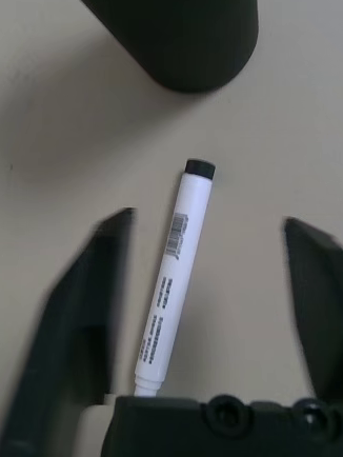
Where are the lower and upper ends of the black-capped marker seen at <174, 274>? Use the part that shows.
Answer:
<143, 397> and <202, 161>
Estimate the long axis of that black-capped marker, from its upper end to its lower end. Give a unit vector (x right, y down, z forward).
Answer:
x=-0.25, y=0.97, z=-0.03
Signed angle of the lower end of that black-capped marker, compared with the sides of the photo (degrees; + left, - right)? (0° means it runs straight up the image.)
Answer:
14
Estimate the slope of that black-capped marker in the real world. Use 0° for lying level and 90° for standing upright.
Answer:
1 degree
